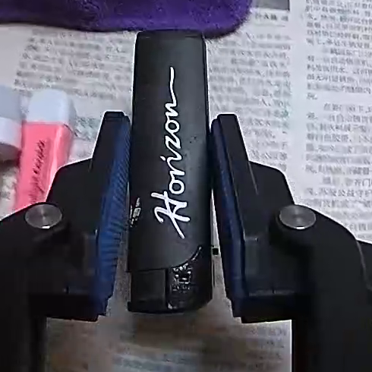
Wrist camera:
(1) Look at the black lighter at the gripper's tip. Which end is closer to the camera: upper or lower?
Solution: the lower end
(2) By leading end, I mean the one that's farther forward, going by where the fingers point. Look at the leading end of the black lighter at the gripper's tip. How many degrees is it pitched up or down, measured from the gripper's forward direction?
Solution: up by 45°
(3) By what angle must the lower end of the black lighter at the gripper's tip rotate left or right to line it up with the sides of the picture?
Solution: turn it right by 1°
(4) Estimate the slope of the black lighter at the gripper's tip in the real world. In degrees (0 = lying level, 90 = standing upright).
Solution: 6°
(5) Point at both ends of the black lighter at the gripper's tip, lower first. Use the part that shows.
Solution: (167,314) and (170,32)
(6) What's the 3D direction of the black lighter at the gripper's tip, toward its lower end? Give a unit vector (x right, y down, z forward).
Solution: x=0.00, y=0.99, z=-0.16
